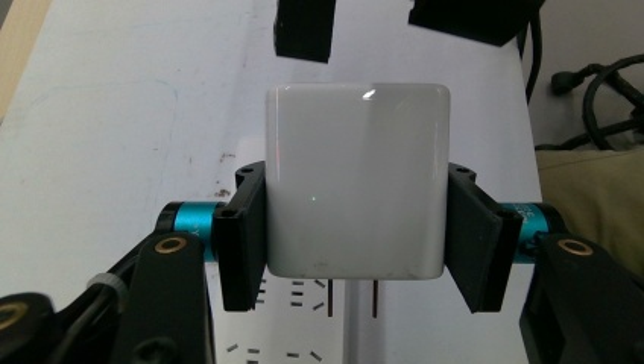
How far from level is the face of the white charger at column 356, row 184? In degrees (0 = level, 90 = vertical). 24 degrees
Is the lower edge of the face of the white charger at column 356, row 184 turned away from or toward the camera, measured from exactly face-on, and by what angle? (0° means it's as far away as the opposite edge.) away by 5 degrees
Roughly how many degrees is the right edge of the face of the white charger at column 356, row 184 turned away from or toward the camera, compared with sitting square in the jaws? toward by 4 degrees
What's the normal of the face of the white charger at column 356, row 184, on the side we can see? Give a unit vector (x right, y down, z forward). x=-0.07, y=0.09, z=-0.99
